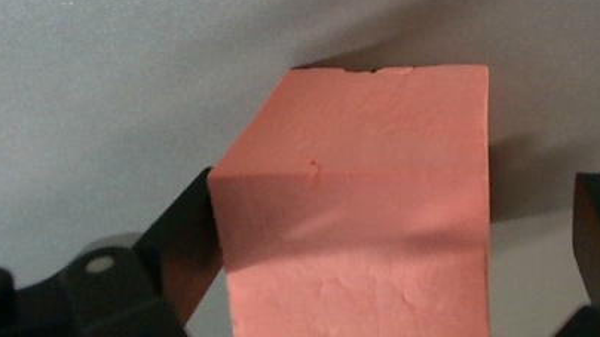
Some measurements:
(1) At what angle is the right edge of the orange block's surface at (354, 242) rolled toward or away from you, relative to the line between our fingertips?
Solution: toward by 4 degrees
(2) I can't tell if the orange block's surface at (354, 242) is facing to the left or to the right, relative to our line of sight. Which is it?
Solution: left
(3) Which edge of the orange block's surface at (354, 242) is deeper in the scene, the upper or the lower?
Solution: lower
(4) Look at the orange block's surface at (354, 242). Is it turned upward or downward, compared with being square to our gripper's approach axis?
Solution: down
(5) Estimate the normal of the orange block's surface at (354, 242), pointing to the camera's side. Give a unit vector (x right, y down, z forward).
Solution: [-0.28, 0.51, -0.81]
